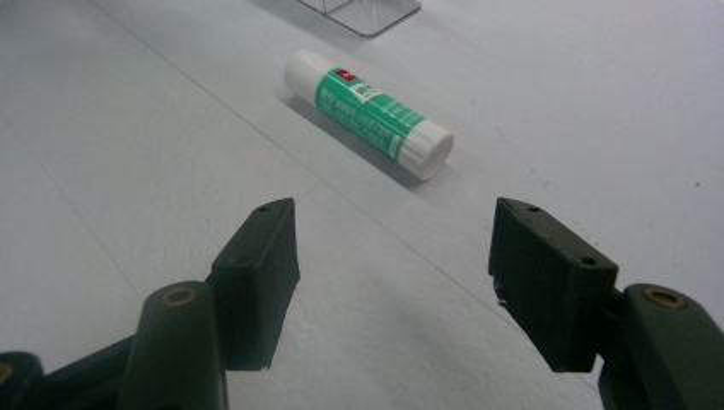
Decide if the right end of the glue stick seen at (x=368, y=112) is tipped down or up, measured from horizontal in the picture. Down.
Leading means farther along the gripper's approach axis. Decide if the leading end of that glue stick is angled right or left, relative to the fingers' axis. Left.
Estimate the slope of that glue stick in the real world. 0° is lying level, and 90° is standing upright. 0 deg.
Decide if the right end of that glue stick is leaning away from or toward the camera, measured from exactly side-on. Toward.
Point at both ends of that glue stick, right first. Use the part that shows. (x=445, y=161) and (x=287, y=61)
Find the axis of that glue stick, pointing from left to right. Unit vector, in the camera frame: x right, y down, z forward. (0.74, 0.56, -0.37)
